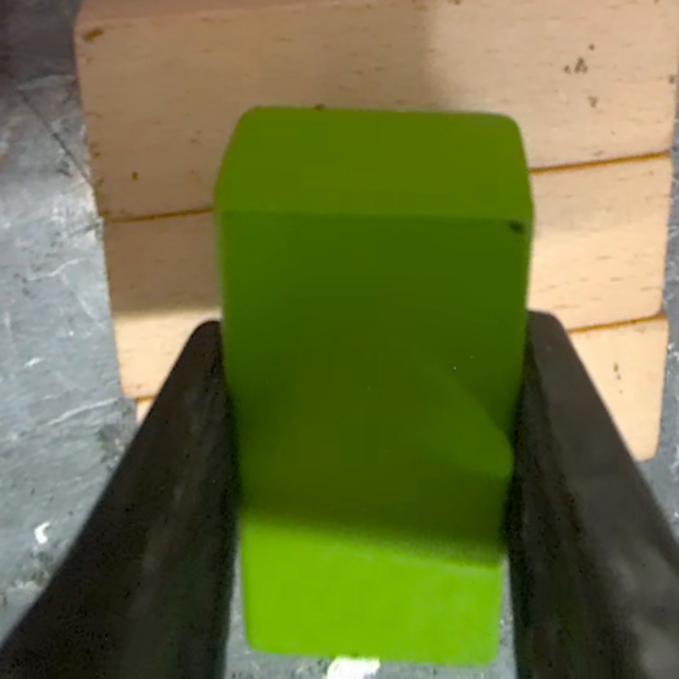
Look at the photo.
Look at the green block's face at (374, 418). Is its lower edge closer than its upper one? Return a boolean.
False
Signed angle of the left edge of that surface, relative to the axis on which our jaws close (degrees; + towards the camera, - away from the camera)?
-1
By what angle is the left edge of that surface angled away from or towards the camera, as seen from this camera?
0°.
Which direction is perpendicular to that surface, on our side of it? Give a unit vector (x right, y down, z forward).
(-0.04, 0.70, -0.71)
